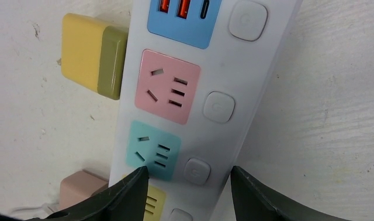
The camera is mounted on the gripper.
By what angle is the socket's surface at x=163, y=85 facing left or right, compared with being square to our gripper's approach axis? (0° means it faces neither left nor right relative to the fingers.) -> 18 deg left
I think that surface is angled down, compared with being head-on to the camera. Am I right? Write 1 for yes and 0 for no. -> 1
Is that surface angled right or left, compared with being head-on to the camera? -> Left
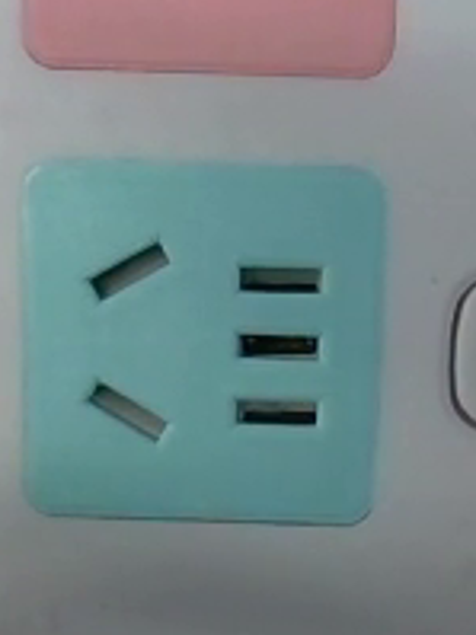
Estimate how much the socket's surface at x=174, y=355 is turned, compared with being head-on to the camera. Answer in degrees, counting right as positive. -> -8
